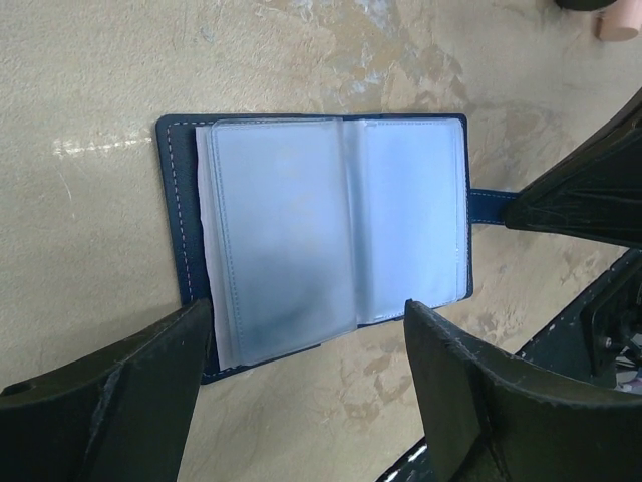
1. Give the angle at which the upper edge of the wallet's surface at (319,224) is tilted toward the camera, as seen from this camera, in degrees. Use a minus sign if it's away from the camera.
5
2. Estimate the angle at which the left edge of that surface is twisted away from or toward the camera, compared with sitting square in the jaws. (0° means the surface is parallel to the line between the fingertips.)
30° toward
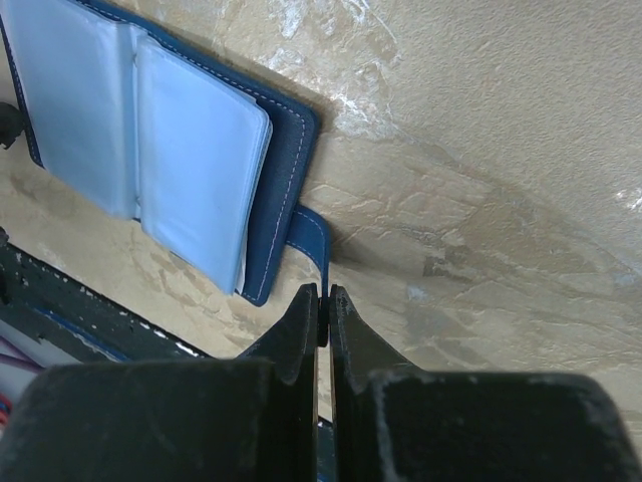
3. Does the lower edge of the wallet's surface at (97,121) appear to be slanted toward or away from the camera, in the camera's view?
Away
